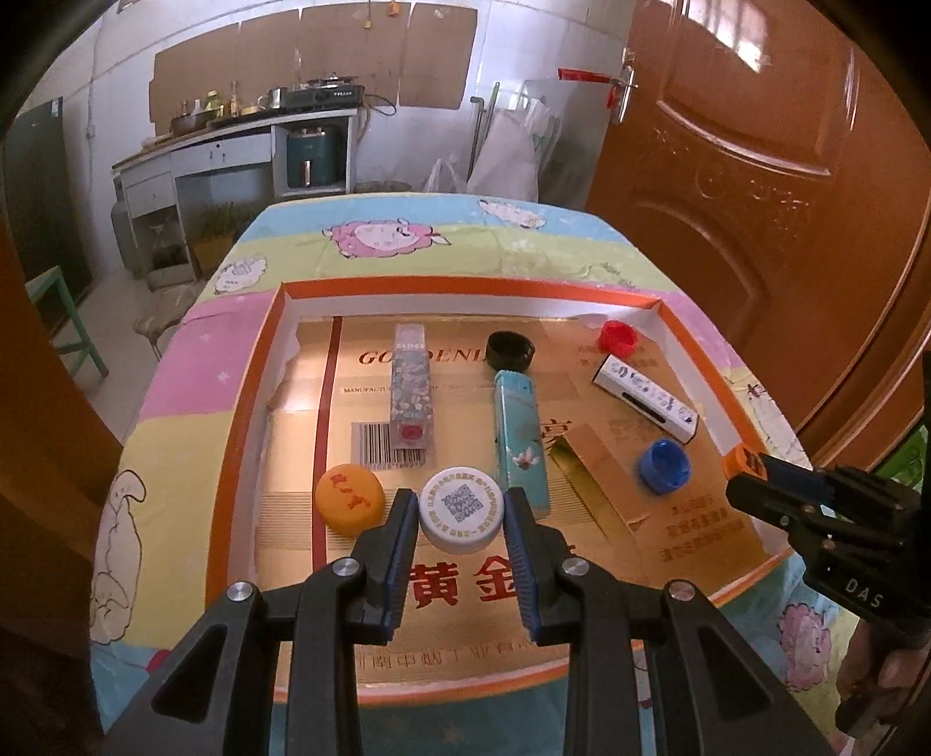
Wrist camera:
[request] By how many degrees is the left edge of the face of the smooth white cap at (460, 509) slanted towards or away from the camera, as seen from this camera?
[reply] towards by 1°
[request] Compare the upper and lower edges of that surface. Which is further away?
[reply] upper
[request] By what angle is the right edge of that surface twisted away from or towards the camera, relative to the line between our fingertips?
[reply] 0°
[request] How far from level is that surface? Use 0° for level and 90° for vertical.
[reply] 7°
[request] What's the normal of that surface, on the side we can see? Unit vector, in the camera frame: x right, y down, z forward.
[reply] [0.02, -0.70, -0.72]
